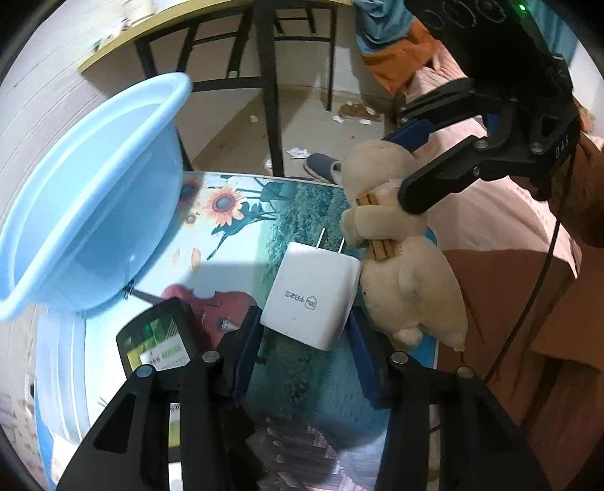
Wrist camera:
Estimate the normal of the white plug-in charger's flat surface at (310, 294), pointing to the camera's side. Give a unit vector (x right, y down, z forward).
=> [-0.22, -0.38, -0.90]
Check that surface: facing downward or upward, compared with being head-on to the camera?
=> up
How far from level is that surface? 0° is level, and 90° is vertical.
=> 12°
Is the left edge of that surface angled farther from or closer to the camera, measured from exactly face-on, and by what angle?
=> farther by 11°
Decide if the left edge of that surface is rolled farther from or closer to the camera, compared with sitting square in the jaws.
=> farther
